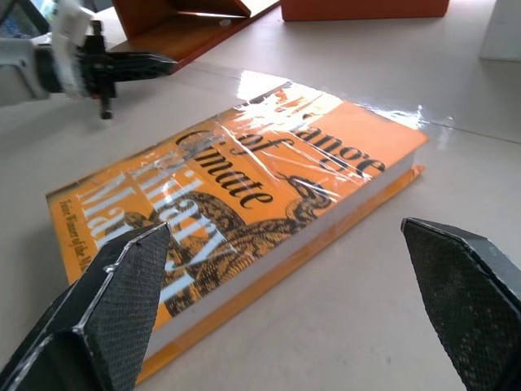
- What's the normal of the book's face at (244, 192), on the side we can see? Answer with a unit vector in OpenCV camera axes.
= x=-0.15, y=-0.68, z=-0.72
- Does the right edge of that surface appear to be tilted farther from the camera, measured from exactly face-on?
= Nope
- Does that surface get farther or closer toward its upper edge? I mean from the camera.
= Farther
